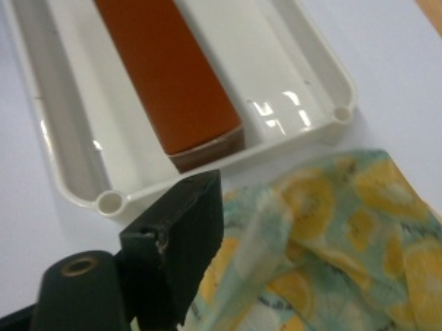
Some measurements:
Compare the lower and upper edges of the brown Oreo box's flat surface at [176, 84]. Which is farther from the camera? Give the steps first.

Normal (right, down, forward): [-0.12, -0.38, -0.92]
Result: upper

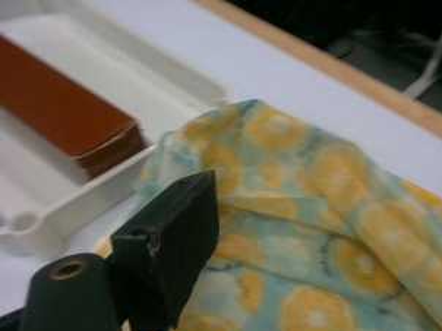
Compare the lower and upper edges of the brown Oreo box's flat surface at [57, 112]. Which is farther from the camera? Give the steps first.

Normal (right, down, forward): [-0.09, -0.64, -0.77]
Result: upper

